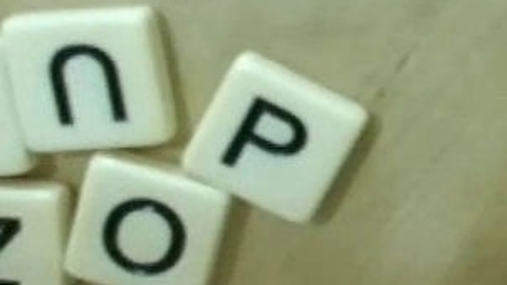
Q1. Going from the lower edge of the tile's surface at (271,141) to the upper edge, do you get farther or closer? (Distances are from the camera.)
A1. closer

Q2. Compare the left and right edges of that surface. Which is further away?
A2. left

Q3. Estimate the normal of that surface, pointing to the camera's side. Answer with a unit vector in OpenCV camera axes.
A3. x=-0.32, y=0.38, z=-0.87

